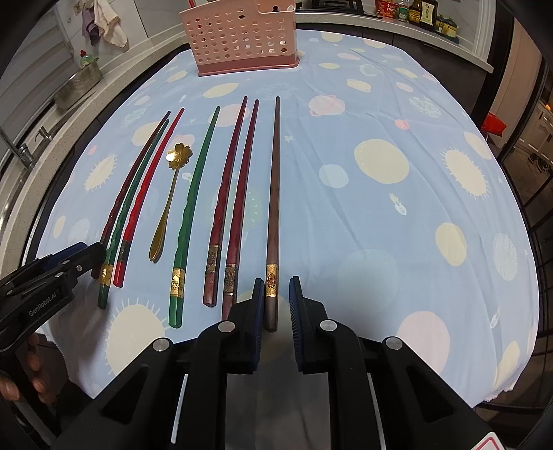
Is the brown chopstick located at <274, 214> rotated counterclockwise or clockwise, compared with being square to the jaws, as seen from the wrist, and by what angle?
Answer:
CW by 1 degree
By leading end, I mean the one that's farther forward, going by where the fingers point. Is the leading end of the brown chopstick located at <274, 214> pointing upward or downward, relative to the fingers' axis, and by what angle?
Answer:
up by 49 degrees
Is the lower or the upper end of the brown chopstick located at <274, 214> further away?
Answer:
upper
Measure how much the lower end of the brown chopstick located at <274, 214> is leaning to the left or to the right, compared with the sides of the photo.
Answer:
left by 2 degrees
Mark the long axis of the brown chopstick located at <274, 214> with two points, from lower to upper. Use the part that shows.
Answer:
<271, 332> and <277, 96>
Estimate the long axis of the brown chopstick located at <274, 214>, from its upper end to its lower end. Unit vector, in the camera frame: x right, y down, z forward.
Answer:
(-0.02, 0.88, -0.47)
